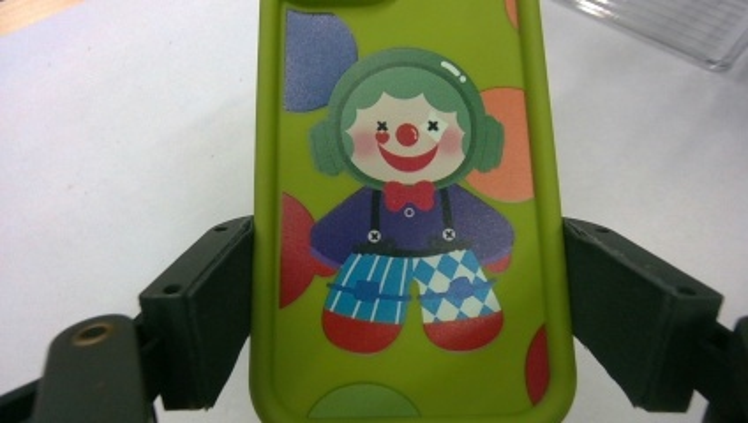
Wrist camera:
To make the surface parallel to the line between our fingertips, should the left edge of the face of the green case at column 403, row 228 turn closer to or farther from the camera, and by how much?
0 deg
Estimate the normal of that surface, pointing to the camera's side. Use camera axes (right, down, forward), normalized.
[0.00, -0.14, -0.99]
